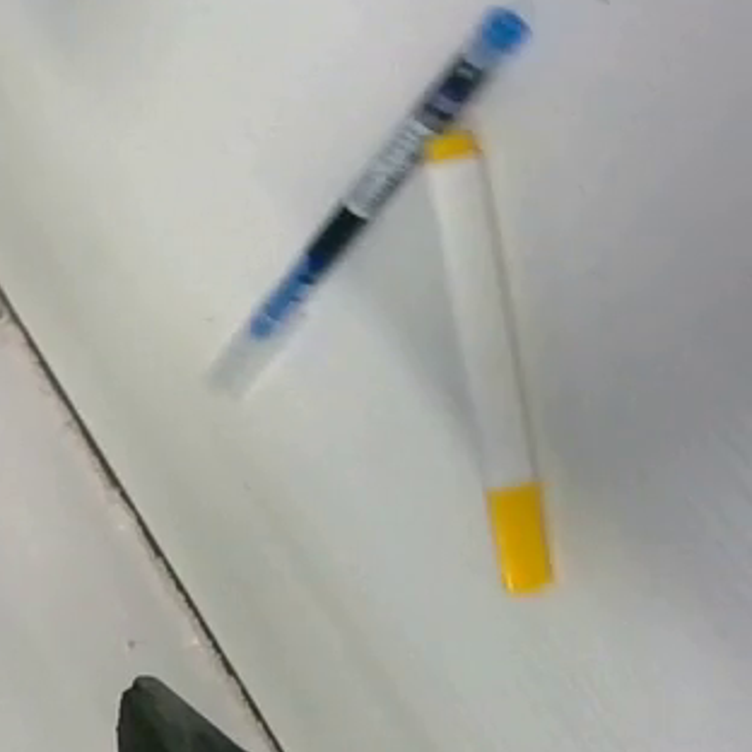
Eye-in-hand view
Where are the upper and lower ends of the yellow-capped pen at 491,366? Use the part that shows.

449,133 and 530,591

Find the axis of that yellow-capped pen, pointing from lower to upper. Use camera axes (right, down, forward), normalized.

x=-0.21, y=-0.98, z=-0.03

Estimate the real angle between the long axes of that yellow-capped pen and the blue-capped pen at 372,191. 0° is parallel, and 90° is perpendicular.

60°

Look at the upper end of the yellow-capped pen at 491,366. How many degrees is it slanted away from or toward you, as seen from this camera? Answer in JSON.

{"direction": "toward", "degrees": 3}

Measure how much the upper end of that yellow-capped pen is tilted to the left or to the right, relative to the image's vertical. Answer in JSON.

{"direction": "left", "degrees": 10}

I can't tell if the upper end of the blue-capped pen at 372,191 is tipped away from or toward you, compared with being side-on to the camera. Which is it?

Toward

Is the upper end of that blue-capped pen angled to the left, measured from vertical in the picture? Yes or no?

No

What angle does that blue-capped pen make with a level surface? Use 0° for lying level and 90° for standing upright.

0°

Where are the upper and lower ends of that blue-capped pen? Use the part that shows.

514,11 and 254,342

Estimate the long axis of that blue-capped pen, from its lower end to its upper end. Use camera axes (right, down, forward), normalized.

x=0.57, y=-0.61, z=-0.55

